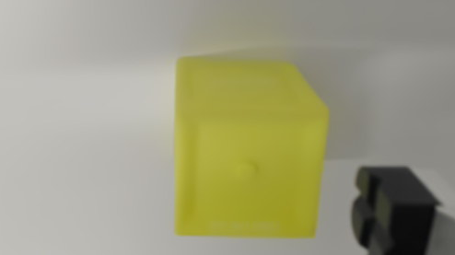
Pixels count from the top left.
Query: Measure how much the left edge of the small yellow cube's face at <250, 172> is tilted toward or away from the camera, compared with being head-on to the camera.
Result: 7 deg toward.
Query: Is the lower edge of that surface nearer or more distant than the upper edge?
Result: More distant.
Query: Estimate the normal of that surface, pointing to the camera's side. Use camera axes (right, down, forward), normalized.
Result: (0.07, 0.44, -0.90)
